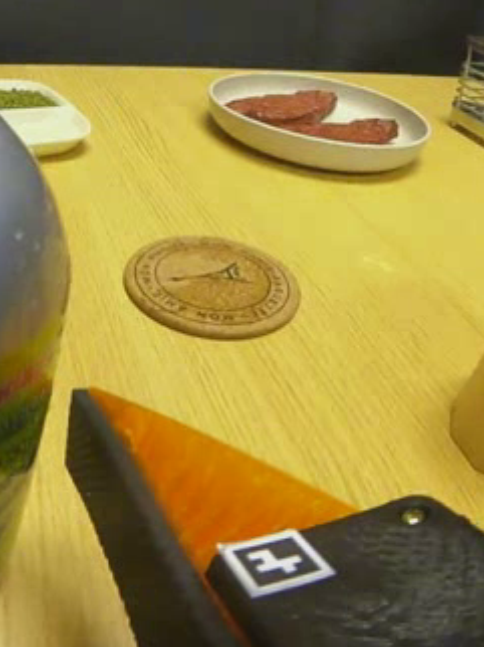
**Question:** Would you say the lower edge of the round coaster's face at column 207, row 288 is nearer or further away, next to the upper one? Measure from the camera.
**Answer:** nearer

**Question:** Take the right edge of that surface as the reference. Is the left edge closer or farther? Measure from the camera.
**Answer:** closer

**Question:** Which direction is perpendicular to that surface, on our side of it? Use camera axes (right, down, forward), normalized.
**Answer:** (0.22, -0.78, -0.59)

